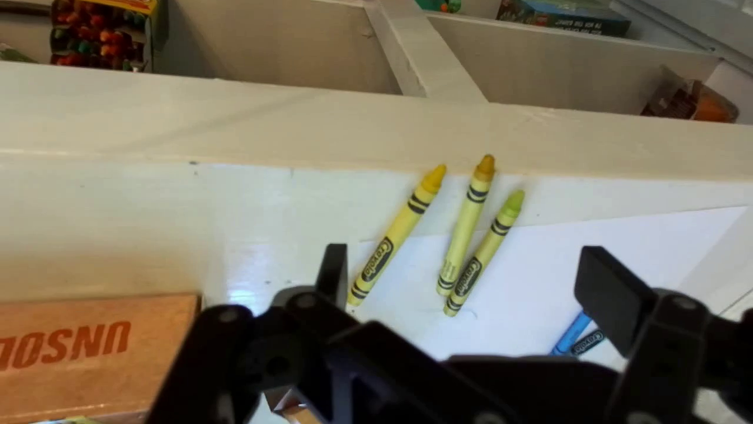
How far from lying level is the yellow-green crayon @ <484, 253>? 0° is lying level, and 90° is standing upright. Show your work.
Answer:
Ends: upper <522, 190>; lower <446, 315>
Axis, lower to upper (right, down, forward): (0.26, -0.74, -0.62)
Up: (0.18, 0.68, -0.71)
Result: 1°.
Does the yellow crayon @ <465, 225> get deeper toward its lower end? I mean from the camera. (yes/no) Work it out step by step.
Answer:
Ends: lower <441, 295>; upper <489, 154>
Axis, upper to lower (right, down, forward): (-0.10, 0.72, 0.68)
Result: Yes.
